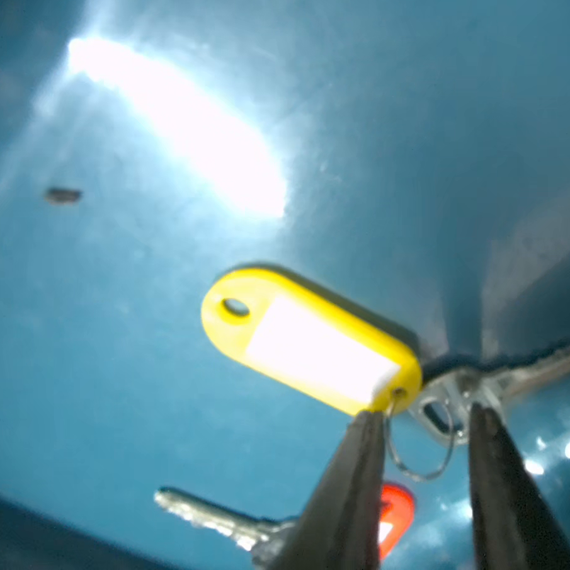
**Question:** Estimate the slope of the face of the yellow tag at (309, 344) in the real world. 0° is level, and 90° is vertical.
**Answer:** 1°.

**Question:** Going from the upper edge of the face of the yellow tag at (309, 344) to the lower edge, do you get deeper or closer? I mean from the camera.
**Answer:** Deeper.

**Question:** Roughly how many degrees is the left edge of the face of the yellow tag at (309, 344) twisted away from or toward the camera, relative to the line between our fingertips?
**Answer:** 2° toward the camera.

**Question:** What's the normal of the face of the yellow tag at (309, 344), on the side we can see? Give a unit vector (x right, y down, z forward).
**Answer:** (-0.24, 0.60, -0.76)

